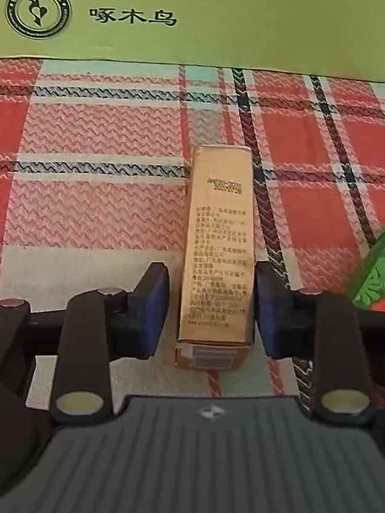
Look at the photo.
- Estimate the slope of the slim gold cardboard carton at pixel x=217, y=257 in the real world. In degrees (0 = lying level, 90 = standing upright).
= 0 deg
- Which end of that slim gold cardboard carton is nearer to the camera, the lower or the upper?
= lower
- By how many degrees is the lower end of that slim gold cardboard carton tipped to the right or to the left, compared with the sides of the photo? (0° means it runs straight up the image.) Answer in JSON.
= {"direction": "left", "degrees": 1}
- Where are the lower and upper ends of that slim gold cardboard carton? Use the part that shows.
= x=215, y=370 and x=219, y=144
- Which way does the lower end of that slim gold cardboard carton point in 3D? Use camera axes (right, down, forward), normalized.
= x=-0.05, y=0.88, z=-0.46
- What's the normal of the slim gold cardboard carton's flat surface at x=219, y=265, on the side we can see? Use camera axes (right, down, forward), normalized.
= x=0.03, y=-0.46, z=-0.89
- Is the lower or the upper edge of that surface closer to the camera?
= lower
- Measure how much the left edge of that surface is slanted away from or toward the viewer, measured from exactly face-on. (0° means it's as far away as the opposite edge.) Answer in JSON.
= {"direction": "toward", "degrees": 5}
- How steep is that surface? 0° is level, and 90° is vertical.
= 7 deg
